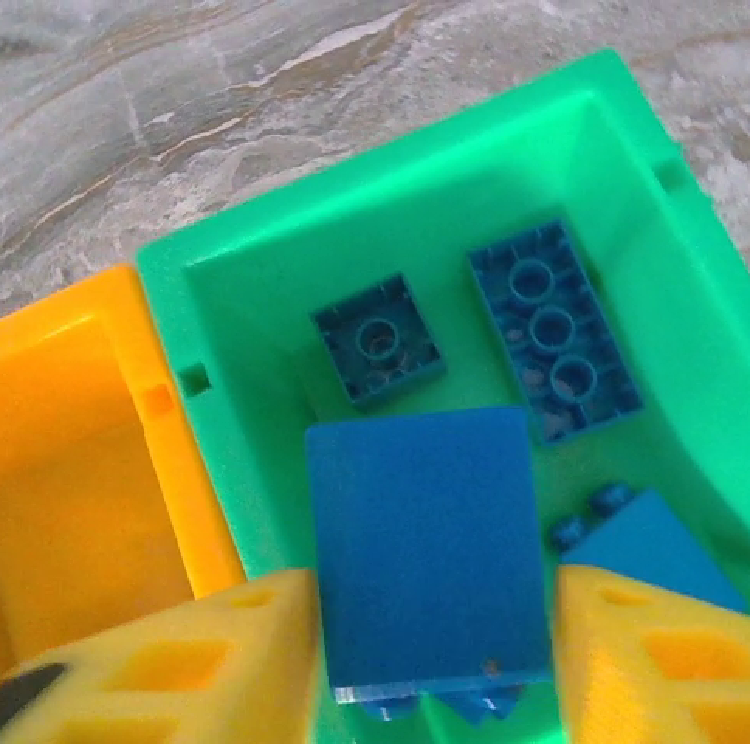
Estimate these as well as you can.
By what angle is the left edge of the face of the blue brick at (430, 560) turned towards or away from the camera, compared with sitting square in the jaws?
Away by 1°

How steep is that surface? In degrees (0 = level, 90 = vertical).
7°

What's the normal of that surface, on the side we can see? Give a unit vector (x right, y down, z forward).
(-0.12, -0.09, -0.99)

